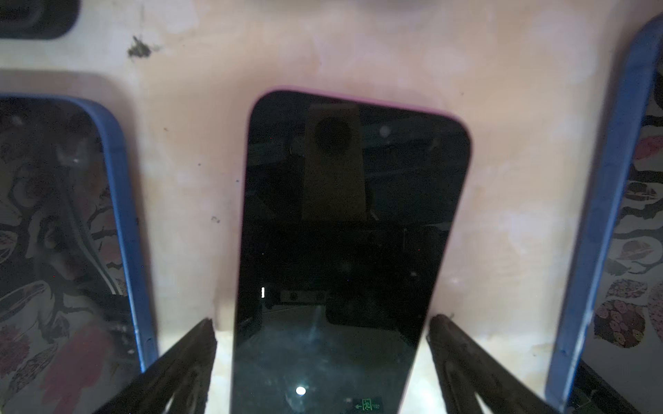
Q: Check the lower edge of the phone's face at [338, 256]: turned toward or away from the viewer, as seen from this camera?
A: Away from the viewer.
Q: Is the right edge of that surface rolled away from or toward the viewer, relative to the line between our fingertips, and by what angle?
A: Toward the viewer by 3 degrees.
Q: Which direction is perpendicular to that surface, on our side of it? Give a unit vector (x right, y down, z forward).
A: x=-0.01, y=0.28, z=-0.96
